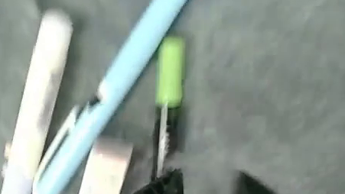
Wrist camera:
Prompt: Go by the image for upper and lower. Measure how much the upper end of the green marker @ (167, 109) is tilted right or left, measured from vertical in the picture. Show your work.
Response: Ends: upper (175, 36); lower (160, 180)
Result: 6 degrees right.

